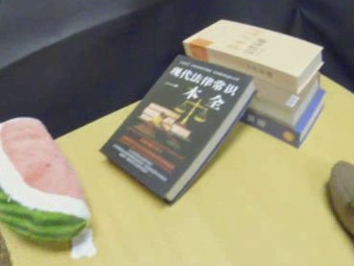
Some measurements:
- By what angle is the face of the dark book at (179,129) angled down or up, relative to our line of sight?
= 33° up
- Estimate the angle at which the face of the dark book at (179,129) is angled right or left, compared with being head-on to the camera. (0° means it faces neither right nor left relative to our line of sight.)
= 21° left
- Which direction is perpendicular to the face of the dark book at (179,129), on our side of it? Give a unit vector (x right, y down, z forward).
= x=-0.31, y=-0.51, z=-0.80
